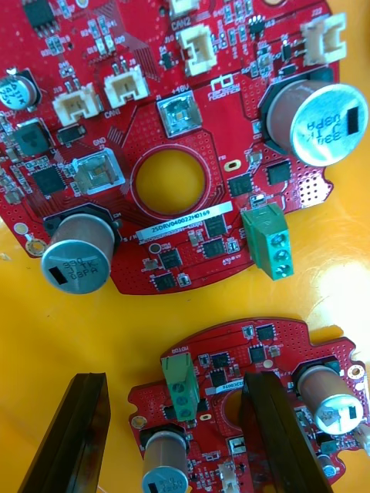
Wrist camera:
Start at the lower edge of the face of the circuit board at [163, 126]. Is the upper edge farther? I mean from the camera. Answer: no
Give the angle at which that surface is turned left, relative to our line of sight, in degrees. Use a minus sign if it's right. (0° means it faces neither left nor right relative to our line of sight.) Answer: -3
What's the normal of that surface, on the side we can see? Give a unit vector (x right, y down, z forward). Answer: x=0.12, y=0.54, z=-0.83
